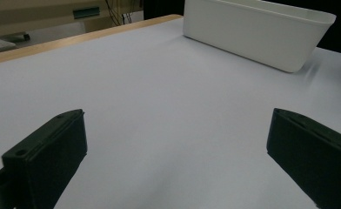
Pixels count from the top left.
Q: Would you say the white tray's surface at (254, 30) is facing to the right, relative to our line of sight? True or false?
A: false
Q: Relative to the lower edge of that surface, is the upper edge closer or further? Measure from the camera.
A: closer
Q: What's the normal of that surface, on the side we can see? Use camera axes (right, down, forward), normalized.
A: [-0.62, 0.49, -0.62]
